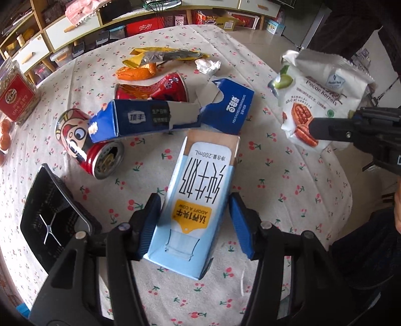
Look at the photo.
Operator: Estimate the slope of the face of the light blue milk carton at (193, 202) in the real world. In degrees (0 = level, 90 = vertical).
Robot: 14°.
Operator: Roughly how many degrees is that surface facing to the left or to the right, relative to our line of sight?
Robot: To the left by 9°.
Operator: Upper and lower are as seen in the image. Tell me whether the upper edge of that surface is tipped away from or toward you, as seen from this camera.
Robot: Away from me.
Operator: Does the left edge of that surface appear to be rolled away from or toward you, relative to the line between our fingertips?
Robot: Away from me.
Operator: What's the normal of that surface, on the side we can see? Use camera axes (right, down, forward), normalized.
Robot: [-0.11, -0.40, -0.91]
